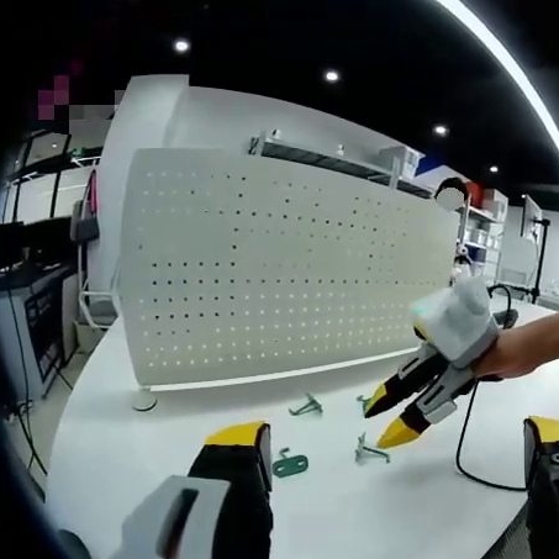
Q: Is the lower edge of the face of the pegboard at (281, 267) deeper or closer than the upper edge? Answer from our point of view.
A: deeper
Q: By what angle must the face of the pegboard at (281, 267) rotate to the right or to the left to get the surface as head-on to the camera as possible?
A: turn it 17° left
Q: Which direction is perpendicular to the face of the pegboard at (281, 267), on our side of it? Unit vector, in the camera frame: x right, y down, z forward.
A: (0.28, 0.19, -0.94)
